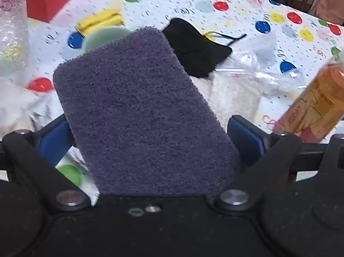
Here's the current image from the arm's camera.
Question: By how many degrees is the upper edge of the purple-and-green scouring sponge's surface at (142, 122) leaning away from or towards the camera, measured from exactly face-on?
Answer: 19° away

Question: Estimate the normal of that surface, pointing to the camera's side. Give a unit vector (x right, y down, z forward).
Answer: (0.08, -0.30, -0.95)

